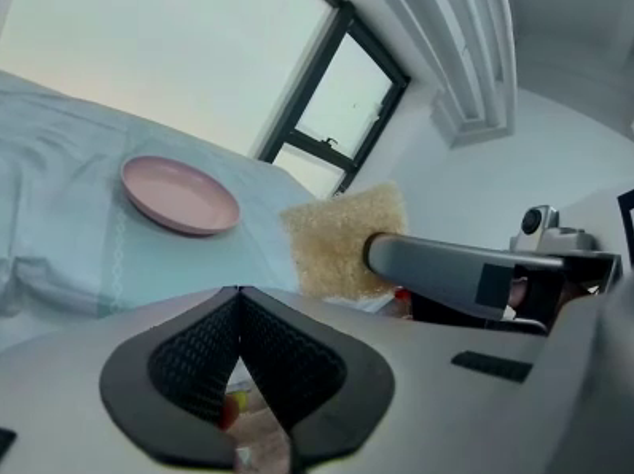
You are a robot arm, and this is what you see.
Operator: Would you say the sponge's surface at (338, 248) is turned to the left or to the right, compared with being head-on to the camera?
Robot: left
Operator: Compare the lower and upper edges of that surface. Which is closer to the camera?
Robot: upper
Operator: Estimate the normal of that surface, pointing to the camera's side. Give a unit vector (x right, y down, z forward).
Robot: x=-0.25, y=0.10, z=-0.96
